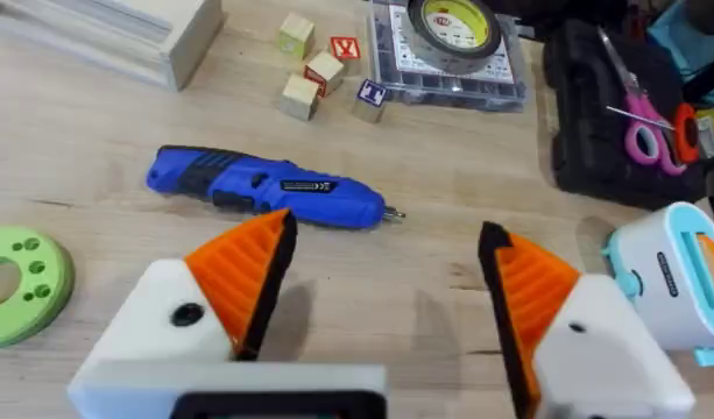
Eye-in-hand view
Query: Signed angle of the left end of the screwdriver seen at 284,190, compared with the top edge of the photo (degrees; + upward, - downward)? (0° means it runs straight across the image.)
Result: 12
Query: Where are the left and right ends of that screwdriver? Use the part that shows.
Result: 149,160 and 403,216
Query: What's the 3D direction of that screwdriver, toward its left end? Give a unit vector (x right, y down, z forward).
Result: x=-0.97, y=-0.21, z=-0.10
